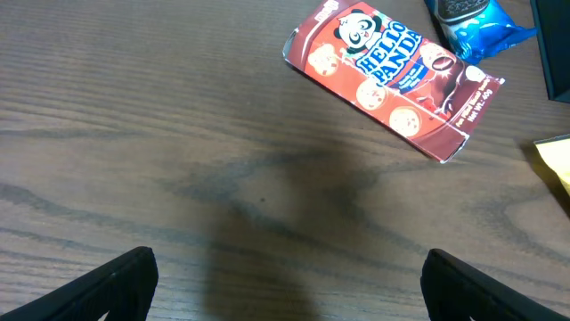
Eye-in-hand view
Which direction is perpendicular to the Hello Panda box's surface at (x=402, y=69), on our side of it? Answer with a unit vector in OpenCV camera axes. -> [-0.04, -0.25, -0.97]
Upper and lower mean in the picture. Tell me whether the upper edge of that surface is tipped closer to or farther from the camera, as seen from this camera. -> farther from the camera
